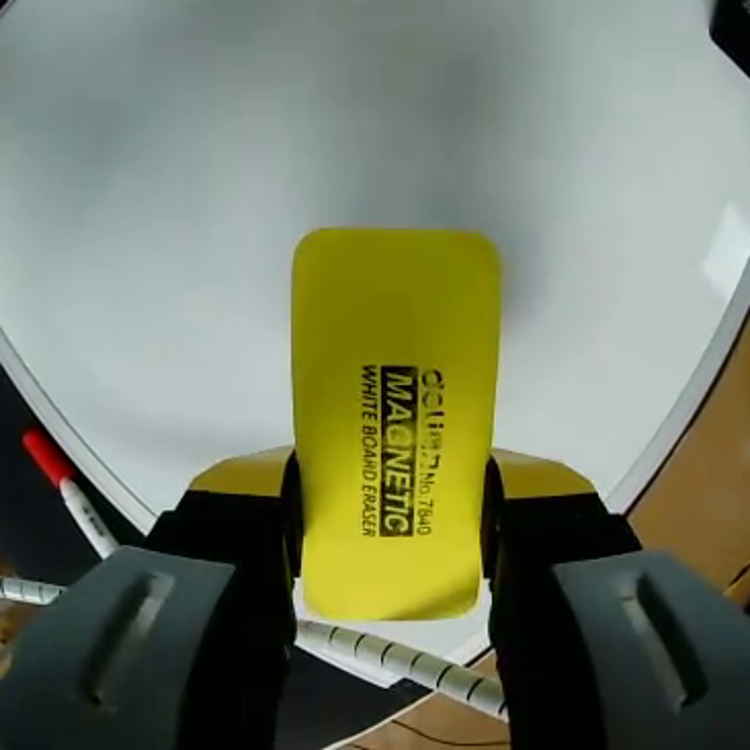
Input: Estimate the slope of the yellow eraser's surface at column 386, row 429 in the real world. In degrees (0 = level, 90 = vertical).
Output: 2 degrees
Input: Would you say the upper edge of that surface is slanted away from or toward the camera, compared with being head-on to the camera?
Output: Toward
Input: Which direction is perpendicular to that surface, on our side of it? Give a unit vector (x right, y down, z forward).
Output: (-0.03, 0.17, -0.98)
